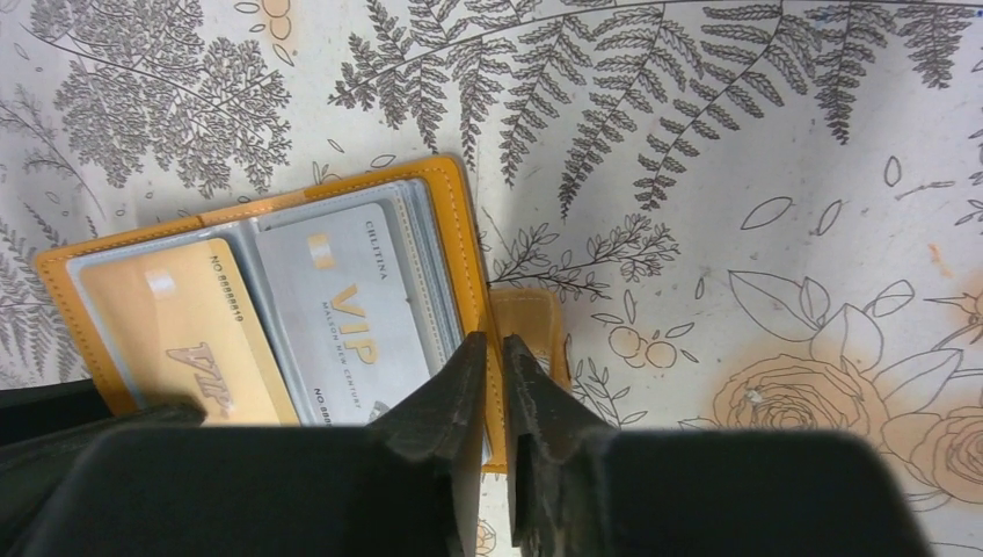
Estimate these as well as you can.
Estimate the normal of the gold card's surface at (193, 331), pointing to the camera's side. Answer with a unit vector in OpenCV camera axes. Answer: x=-0.10, y=0.31, z=-0.95
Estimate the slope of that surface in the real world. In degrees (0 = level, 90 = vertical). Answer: 16 deg.
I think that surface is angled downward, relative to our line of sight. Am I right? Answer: Yes.
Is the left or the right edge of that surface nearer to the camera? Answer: Right.
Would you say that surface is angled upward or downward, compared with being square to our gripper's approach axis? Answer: Up.
